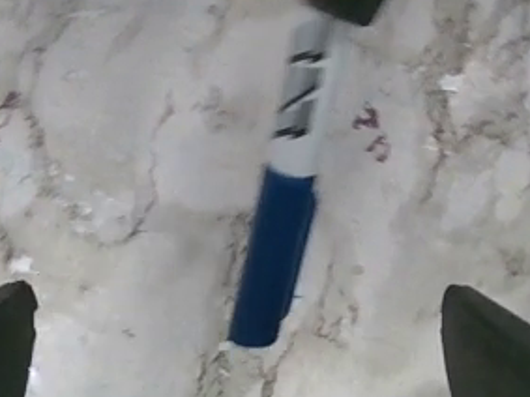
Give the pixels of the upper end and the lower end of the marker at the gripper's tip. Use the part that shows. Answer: <321, 15> and <257, 349>
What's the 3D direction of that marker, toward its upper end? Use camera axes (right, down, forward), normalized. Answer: (0.16, -0.88, -0.44)
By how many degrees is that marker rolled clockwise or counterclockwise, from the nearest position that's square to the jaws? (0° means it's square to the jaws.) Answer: Clockwise by 10°
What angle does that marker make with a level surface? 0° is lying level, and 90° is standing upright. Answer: 27°
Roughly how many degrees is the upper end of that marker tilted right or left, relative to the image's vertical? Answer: Right by 11°
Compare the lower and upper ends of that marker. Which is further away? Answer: Lower
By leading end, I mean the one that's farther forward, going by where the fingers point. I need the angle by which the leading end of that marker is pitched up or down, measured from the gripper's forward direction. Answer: Up by 67°
